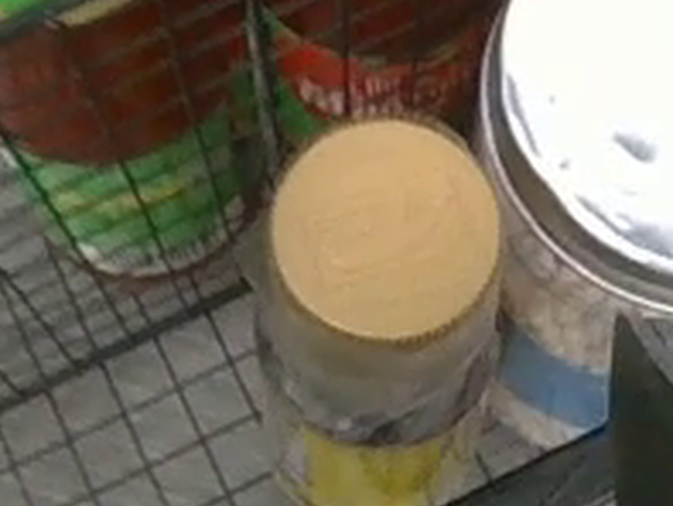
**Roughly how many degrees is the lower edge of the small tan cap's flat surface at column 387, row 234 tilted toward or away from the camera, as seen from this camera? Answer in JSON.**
{"direction": "toward", "degrees": 16}

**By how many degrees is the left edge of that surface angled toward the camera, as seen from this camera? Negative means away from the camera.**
3

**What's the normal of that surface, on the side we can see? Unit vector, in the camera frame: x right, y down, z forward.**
[0.01, -0.26, -0.97]

